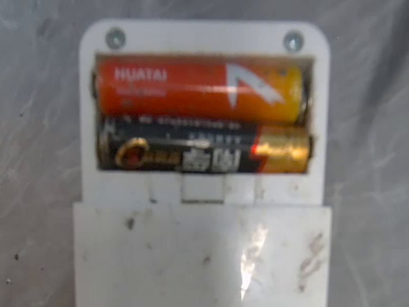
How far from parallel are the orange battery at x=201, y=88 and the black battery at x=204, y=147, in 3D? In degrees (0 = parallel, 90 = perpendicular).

2°

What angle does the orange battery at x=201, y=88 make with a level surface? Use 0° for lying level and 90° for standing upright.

26°

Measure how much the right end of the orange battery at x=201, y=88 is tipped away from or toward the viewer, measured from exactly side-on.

away by 1°

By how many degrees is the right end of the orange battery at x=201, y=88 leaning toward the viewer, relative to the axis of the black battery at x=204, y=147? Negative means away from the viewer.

-1

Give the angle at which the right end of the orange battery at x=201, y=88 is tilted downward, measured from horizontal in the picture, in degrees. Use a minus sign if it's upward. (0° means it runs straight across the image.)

4

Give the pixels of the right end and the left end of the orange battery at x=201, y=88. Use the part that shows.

x=307, y=96 and x=94, y=80

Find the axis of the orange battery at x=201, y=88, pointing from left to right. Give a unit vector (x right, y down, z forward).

x=1.00, y=0.06, z=0.03

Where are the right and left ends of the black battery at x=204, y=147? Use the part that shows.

x=310, y=150 and x=97, y=143

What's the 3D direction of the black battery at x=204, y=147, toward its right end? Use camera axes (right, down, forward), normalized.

x=1.00, y=0.03, z=0.01

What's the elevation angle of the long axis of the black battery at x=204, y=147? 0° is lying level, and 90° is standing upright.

25°

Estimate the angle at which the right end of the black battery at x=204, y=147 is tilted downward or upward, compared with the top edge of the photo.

down by 2°

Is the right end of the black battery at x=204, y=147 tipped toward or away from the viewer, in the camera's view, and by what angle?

away by 1°

